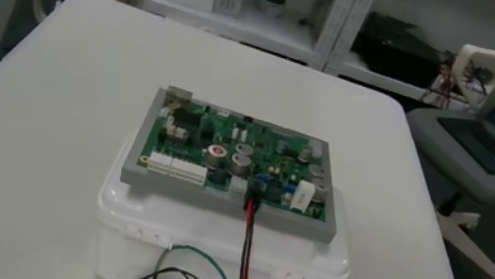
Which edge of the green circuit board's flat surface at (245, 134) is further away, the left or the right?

right

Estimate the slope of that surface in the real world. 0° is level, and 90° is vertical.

1°

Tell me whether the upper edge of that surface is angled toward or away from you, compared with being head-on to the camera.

away

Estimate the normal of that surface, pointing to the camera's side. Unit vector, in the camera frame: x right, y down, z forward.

(0.29, -0.83, -0.48)

